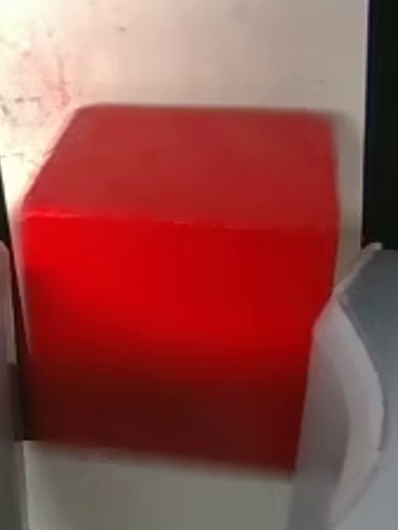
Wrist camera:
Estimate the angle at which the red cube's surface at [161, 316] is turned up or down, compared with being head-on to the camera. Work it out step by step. Normal (right, down, forward): (-0.09, 0.33, -0.94)
Result: Down by 23 degrees.
